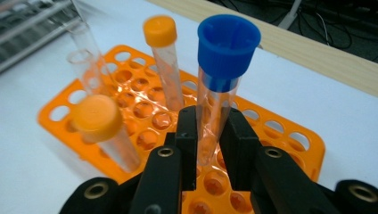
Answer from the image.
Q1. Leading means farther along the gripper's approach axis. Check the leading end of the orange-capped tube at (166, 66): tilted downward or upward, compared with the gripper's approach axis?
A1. Down.

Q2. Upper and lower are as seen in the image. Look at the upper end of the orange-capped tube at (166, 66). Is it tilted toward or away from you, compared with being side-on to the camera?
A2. Toward.

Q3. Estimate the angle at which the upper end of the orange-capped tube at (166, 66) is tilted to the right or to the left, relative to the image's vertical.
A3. 13° left.

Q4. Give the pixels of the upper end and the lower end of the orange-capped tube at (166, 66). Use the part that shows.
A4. (155, 16) and (177, 111)

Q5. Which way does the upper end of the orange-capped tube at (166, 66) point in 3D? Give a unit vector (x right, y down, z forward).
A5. x=-0.08, y=-0.55, z=-0.83

